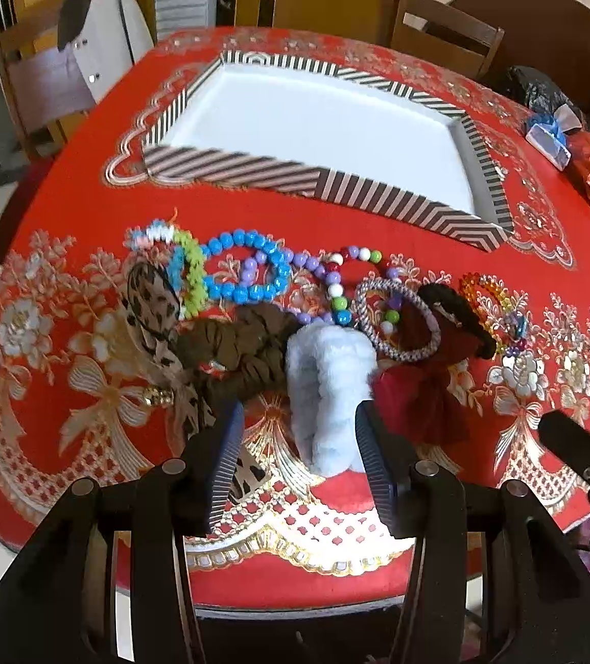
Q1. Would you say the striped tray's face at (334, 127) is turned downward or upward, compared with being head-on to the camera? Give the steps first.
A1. Normal (right, down, forward): x=0.14, y=-0.31, z=-0.94
Result: Up

